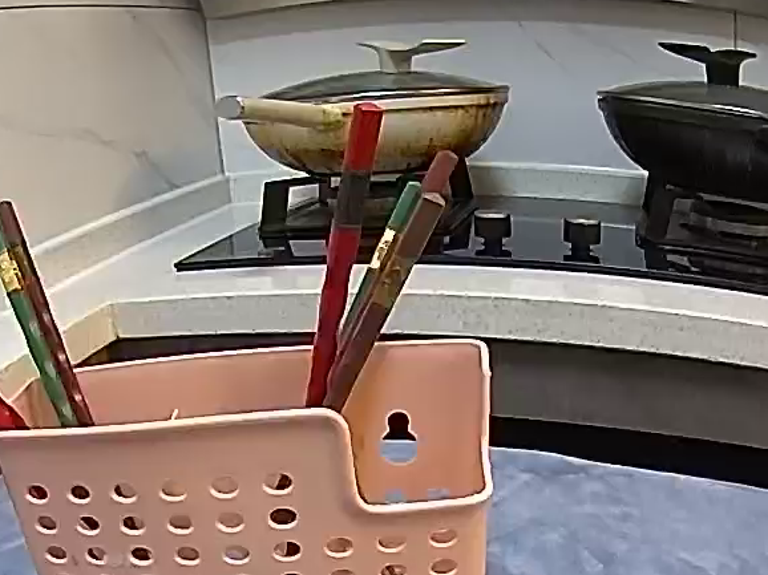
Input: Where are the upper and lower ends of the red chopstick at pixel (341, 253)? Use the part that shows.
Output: (370, 101) and (314, 406)
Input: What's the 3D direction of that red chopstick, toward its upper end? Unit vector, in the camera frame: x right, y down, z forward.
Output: [0.19, -0.91, -0.38]
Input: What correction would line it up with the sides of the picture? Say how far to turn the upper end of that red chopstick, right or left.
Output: Turn it 10° left.
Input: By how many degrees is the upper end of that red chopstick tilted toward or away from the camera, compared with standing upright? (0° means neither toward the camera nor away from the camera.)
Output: 8° toward.
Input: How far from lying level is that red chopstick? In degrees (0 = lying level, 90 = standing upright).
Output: 75°.
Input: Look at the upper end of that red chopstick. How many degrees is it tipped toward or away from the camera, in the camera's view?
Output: 21° toward.
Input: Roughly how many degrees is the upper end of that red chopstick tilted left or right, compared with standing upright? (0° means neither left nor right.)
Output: 13° right.
